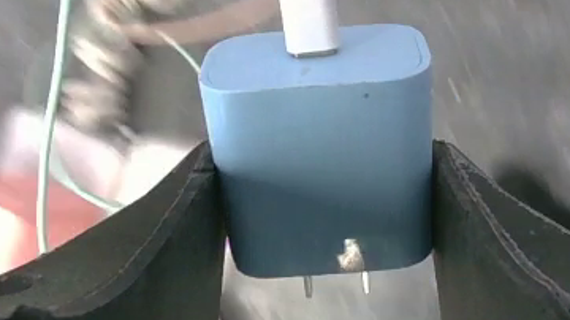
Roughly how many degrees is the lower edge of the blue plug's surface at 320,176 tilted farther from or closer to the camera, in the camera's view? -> farther by 33°
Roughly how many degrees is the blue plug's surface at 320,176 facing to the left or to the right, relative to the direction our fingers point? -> left by 1°
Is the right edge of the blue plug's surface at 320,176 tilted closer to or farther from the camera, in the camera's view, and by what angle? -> closer by 3°
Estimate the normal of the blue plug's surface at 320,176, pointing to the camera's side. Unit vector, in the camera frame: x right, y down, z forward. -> x=-0.09, y=0.52, z=-0.85
